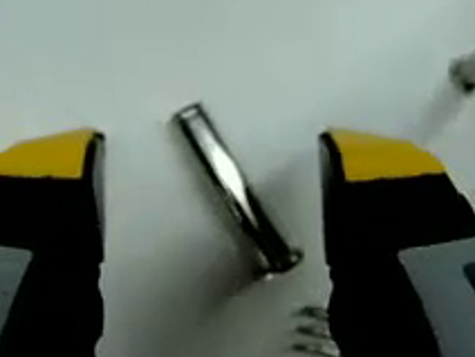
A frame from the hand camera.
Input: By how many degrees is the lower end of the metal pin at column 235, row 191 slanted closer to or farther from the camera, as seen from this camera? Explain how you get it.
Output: Ends: lower column 285, row 273; upper column 187, row 106
Axis, upper to lower (right, down, forward): (0.49, 0.87, -0.04)
Result: 1° closer to the camera
